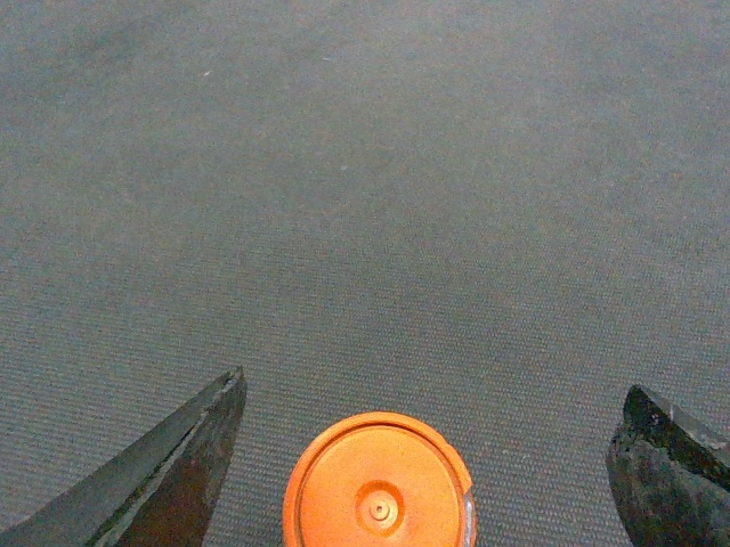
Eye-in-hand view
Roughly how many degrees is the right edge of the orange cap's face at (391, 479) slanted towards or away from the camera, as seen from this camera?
1° towards

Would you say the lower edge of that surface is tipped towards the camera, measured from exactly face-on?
yes

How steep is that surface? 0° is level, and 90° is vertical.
5°

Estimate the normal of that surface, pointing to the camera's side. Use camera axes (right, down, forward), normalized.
x=-0.06, y=-0.57, z=-0.82

